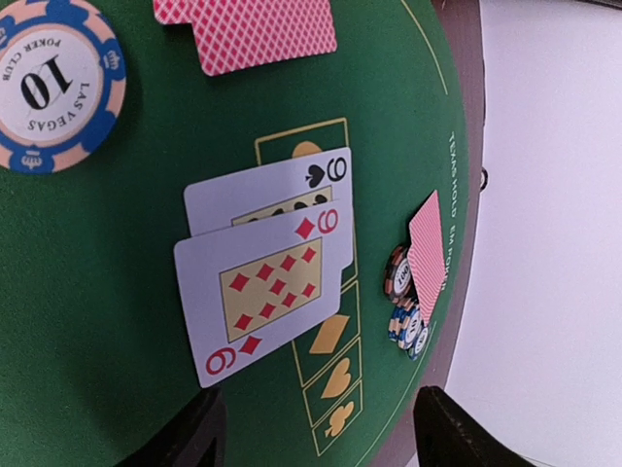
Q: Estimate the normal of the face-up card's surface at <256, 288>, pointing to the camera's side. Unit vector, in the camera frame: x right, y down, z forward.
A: [0.74, 0.21, -0.64]
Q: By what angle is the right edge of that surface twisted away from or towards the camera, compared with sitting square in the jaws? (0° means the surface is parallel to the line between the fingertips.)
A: 49 degrees away
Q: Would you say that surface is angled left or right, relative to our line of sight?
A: right
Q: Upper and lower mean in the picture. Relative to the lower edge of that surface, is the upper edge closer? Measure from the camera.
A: yes
